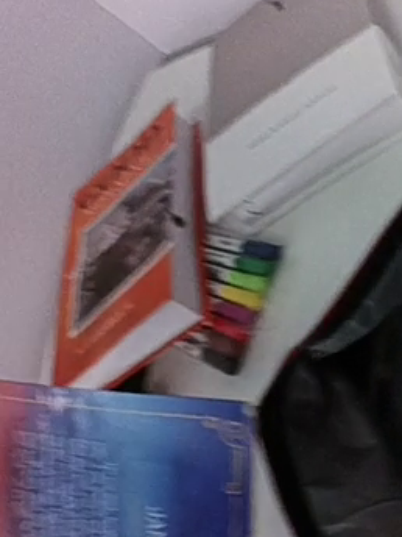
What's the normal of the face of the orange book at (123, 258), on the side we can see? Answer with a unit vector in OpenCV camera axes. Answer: [-0.71, -0.45, -0.55]
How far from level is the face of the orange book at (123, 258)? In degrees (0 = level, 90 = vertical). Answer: 7 degrees
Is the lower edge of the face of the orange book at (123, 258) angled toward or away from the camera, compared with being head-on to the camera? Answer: toward the camera
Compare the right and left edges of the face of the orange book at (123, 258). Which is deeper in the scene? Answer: the left edge
